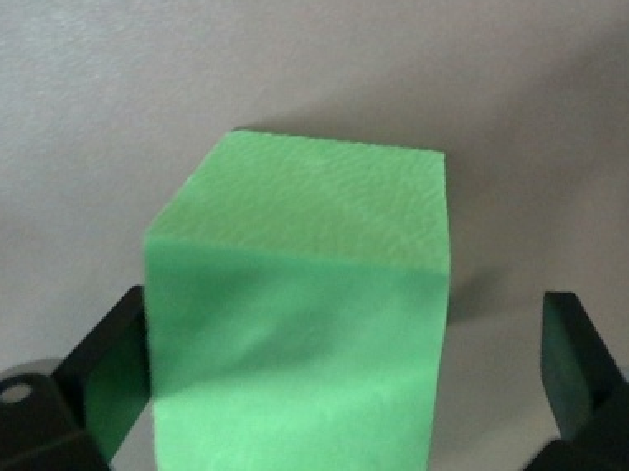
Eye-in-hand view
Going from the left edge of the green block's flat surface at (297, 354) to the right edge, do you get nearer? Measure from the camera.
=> yes
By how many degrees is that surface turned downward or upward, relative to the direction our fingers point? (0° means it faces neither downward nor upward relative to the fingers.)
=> downward by 11°
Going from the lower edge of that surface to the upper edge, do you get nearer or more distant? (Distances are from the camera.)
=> nearer
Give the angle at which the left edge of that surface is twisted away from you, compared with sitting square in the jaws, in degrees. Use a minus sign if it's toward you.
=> 3
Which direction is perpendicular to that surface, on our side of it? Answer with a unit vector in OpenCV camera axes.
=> x=-0.17, y=0.48, z=-0.86
